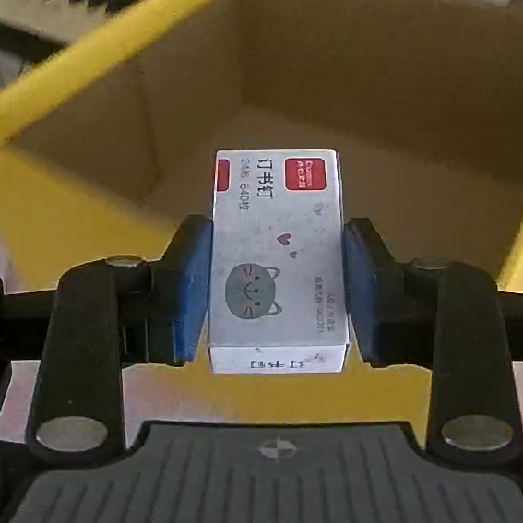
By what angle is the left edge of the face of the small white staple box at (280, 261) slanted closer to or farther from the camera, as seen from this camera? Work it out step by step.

Normal (right, down, forward): x=-0.05, y=-0.45, z=-0.89
Result: 2° farther

